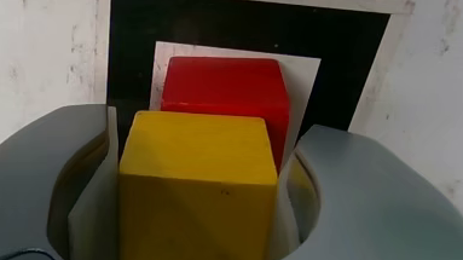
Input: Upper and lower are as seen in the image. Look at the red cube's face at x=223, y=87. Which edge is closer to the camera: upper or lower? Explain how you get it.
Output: Normal (right, down, forward): [0.10, -0.87, -0.48]
Result: the lower edge
